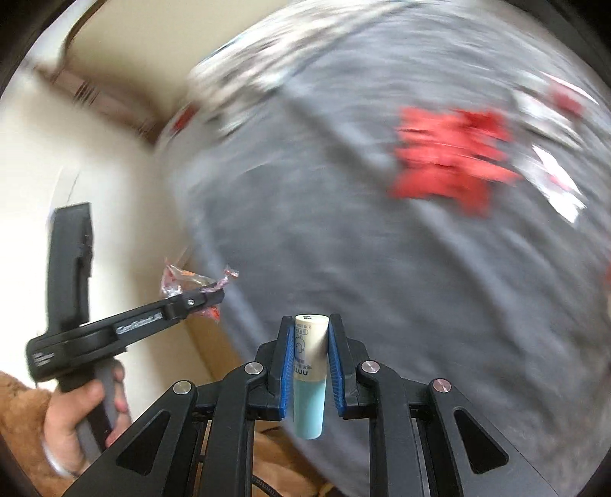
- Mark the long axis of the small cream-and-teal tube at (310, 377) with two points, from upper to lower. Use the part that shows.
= (311, 314) and (309, 439)
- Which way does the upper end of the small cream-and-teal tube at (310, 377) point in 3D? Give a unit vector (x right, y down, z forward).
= [0.01, -1.00, -0.03]
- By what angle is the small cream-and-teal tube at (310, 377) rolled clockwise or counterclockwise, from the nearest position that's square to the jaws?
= 0°
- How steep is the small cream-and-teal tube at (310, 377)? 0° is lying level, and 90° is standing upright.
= 18°
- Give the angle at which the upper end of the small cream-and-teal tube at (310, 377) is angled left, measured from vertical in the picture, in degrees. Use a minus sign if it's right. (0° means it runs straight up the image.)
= -1
